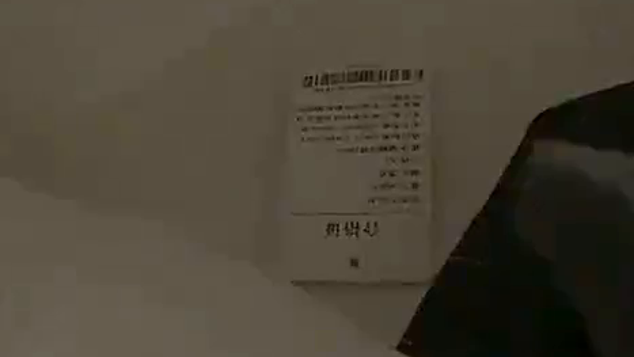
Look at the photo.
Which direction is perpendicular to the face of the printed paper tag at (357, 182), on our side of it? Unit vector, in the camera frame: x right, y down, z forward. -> x=-0.17, y=-0.66, z=-0.74
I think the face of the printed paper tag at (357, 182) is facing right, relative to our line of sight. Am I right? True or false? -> false
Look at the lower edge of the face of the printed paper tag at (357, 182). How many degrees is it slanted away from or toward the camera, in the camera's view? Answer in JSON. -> {"direction": "toward", "degrees": 41}
